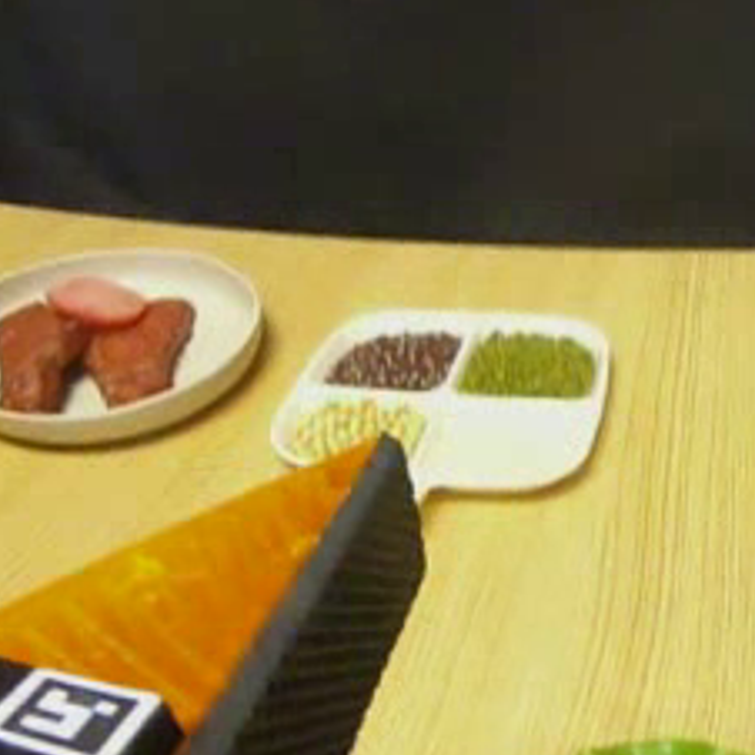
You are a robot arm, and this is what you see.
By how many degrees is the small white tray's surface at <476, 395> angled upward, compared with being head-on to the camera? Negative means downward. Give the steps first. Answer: Normal (right, down, forward): x=-0.18, y=-0.78, z=-0.60
Result: 51
